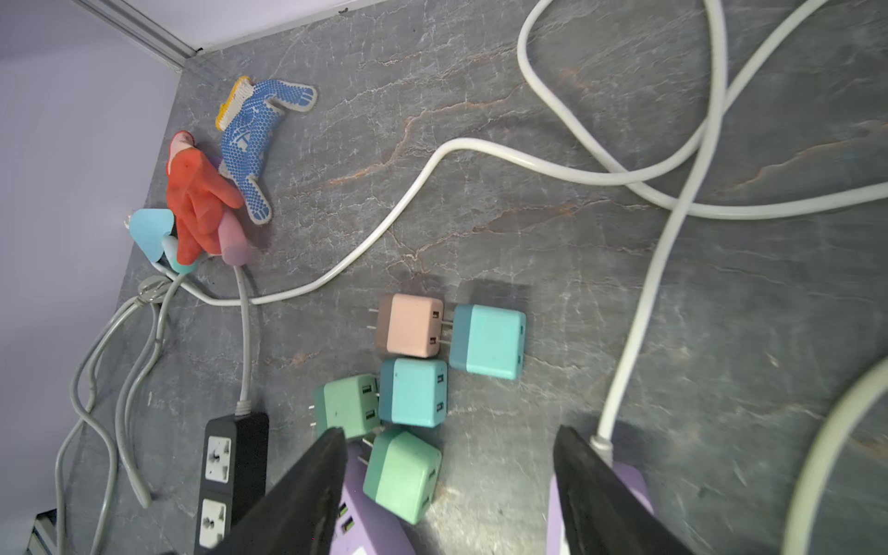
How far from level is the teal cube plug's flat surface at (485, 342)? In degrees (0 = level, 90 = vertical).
4 degrees
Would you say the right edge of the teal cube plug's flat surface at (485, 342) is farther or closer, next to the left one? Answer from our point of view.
closer
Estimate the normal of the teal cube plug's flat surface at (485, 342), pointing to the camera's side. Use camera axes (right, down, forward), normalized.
[-0.37, -0.14, -0.92]
